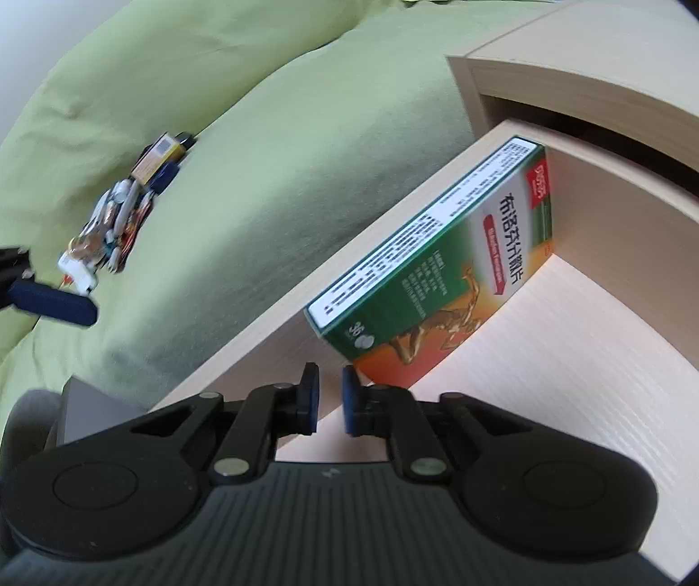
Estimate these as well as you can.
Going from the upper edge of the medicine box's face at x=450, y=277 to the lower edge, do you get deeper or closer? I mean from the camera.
deeper
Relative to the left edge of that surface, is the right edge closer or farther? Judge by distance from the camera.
farther
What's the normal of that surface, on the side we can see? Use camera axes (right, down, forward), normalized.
(0.44, 0.52, -0.74)
